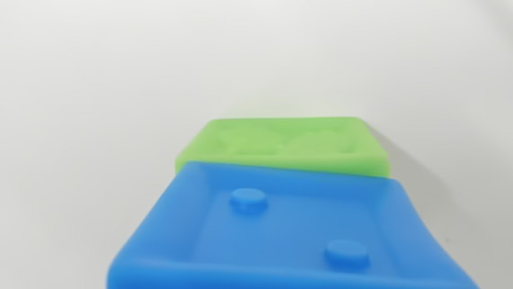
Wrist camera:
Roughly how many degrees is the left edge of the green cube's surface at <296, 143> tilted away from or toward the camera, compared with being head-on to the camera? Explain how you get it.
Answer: Normal (right, down, forward): (-0.02, -0.97, -0.25)
Result: 0°
